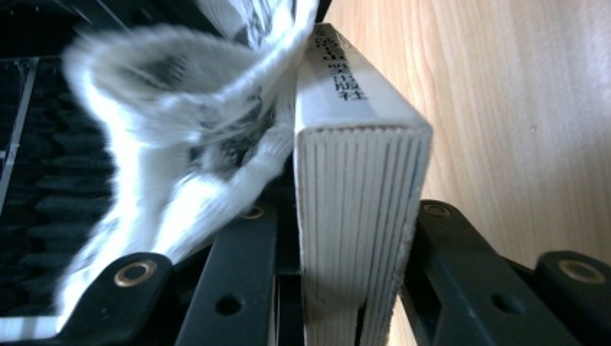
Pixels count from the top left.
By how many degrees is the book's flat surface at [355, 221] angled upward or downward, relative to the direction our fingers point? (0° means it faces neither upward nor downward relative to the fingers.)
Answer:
Downward by 11°.
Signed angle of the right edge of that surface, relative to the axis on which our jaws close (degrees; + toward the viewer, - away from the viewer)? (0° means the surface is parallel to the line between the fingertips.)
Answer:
1
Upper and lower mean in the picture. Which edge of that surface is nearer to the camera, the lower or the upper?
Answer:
The upper edge.
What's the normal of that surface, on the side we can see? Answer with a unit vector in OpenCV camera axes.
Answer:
(-0.01, 0.48, -0.88)
